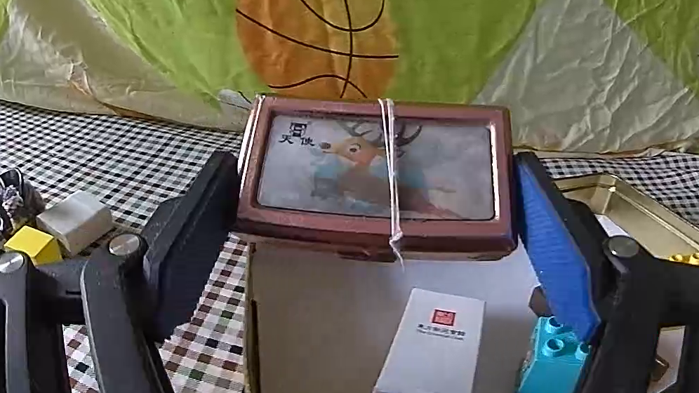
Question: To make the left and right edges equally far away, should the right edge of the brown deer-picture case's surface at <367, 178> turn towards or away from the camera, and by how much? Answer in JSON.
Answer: {"turn": "away", "degrees": 2}

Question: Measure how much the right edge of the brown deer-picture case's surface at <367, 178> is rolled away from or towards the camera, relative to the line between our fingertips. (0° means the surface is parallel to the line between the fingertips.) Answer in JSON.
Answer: {"direction": "towards", "degrees": 1}

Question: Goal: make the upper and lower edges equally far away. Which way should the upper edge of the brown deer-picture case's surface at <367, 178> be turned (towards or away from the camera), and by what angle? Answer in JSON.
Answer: {"turn": "towards", "degrees": 22}

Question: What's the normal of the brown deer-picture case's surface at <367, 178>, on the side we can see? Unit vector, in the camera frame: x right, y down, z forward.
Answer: x=-0.06, y=-0.34, z=-0.94

